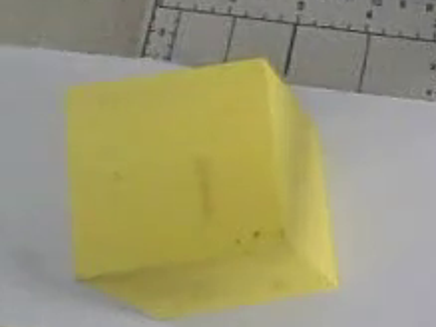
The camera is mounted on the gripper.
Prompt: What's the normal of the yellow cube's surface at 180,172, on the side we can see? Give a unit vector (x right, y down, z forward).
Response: [-0.33, -0.35, -0.88]

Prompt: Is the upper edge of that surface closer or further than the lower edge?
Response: Further

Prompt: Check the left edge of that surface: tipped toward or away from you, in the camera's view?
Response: Away from me

